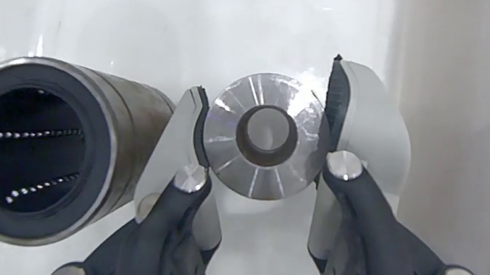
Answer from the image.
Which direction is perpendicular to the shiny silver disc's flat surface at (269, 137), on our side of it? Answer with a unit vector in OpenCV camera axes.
[-0.10, -0.02, -0.99]
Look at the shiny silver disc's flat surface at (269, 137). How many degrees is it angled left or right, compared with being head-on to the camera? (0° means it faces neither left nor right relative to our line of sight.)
Left by 2 degrees.
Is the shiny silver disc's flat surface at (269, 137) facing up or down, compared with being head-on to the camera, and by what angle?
Up by 1 degree.
